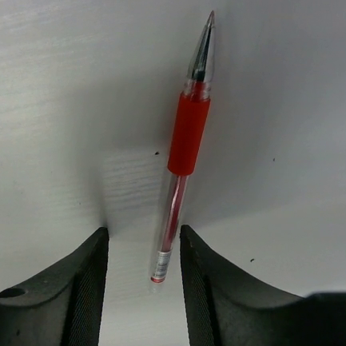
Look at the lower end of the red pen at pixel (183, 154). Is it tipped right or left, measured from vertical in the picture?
left
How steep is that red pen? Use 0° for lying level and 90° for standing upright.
2°
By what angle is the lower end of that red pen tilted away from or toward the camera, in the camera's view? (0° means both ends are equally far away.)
away from the camera by 40°
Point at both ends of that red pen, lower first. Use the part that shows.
(157, 283) and (212, 11)
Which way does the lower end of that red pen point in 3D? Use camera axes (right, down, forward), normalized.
(-0.14, 0.79, 0.60)
